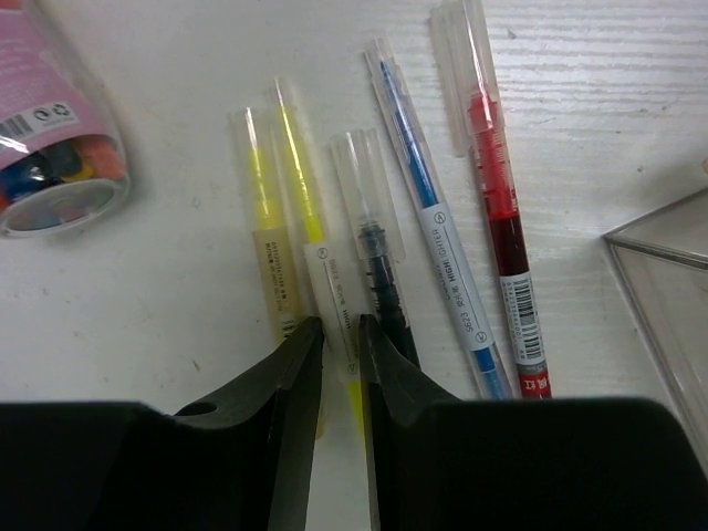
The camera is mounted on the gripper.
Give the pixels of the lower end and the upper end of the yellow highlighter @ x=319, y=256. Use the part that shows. x=364, y=428 and x=274, y=79
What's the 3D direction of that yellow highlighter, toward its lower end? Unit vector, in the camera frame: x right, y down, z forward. [0.24, 0.96, 0.14]
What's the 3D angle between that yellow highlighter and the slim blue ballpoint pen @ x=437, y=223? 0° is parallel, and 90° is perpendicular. 7 degrees
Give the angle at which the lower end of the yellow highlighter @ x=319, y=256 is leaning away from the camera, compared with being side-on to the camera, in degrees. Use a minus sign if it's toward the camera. 7
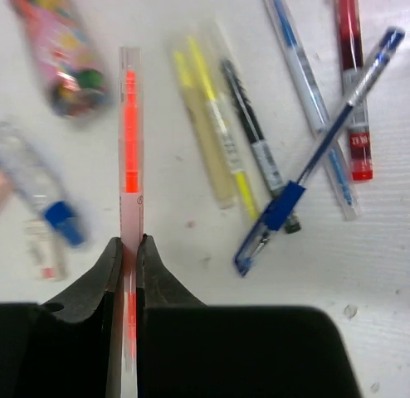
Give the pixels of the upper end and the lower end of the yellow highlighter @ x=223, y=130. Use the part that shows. x=189, y=36 and x=254, y=219
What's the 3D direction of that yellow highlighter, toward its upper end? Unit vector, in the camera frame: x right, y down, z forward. [-0.32, -0.95, 0.01]
